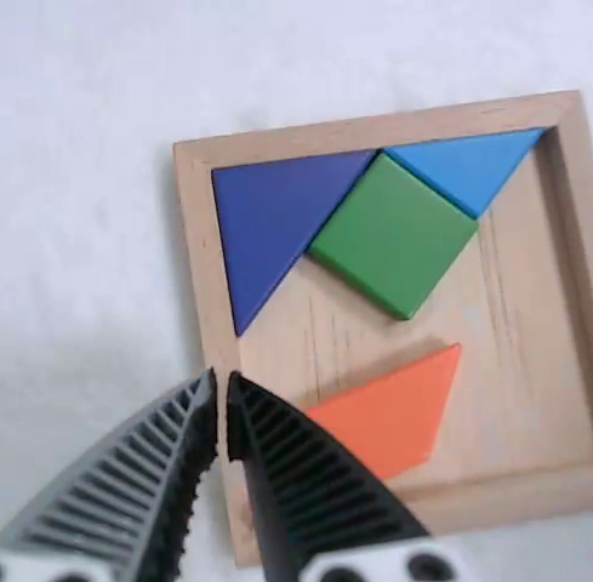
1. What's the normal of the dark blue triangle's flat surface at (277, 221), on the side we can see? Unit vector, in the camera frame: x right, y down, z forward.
(0.11, -0.09, -0.99)
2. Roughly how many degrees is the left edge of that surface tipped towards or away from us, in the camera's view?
towards by 5 degrees
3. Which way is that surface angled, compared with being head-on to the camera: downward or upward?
up
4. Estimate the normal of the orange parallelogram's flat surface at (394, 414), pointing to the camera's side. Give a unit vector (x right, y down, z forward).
(0.11, -0.08, -0.99)
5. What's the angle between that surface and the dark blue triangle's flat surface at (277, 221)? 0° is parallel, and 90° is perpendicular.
1 degree
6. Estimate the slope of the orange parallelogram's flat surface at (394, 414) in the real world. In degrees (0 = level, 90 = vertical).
1 degree
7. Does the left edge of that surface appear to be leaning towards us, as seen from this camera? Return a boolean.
true
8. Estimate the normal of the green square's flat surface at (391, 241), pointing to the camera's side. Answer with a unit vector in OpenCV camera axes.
(0.13, -0.08, -0.99)
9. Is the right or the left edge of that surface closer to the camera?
left
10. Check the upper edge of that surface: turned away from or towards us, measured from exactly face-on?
away
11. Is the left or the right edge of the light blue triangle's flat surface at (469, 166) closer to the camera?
left
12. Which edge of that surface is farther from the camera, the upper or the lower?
upper
